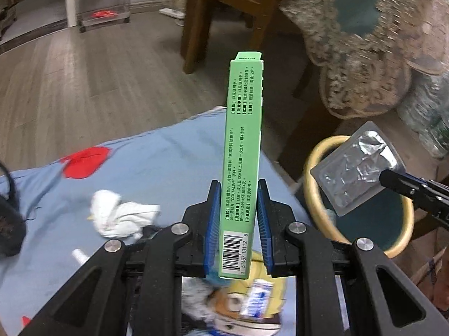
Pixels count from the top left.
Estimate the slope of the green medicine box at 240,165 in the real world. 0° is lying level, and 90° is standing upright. 39°
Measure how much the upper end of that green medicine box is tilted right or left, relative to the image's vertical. 4° right
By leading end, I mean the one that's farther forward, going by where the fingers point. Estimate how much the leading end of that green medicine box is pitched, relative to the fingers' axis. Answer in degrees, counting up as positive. 72
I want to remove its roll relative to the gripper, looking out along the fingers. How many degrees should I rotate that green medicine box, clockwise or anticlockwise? turn it 4° anticlockwise
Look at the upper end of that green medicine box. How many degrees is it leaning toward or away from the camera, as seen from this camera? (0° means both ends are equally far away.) 7° toward
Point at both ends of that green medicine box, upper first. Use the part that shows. 249,51 and 231,278
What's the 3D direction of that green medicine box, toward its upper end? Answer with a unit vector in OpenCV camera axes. (0.07, -0.99, -0.11)
